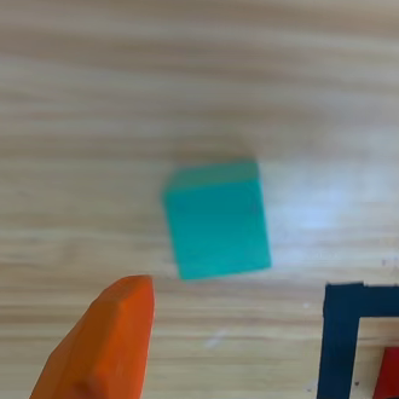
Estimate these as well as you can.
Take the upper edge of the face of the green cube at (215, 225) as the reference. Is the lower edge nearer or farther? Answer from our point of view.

farther

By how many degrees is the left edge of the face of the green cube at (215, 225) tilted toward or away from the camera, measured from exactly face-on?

away from the camera by 4°

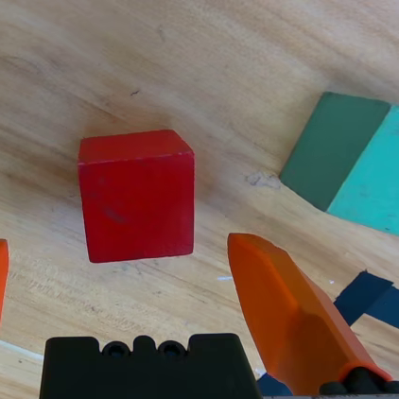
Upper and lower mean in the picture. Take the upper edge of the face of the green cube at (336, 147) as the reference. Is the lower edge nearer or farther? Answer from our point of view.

nearer

